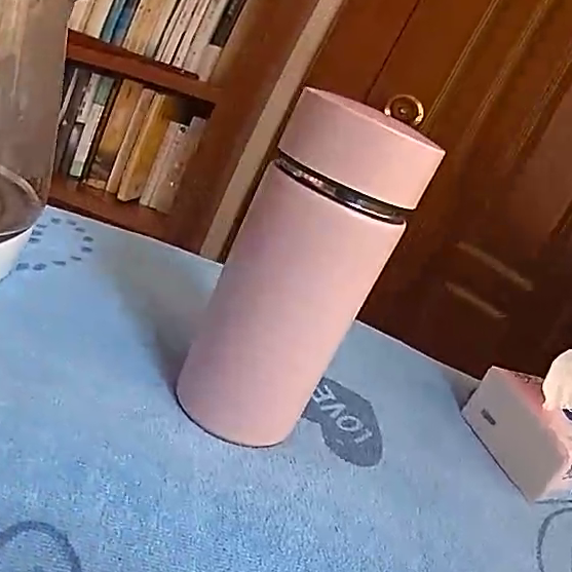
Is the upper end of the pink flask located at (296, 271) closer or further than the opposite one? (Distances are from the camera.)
closer

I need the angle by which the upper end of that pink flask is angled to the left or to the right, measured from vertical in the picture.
to the right by 25 deg

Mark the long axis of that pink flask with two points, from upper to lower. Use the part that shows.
(376, 107) and (219, 438)

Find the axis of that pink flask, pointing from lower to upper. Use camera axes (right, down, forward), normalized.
x=0.39, y=-0.85, z=-0.36

